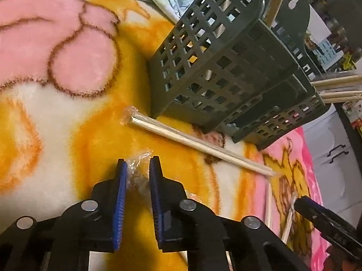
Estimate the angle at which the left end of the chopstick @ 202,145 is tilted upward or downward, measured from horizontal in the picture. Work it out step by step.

Ends: left 129,116; right 274,175
Result: 22° upward

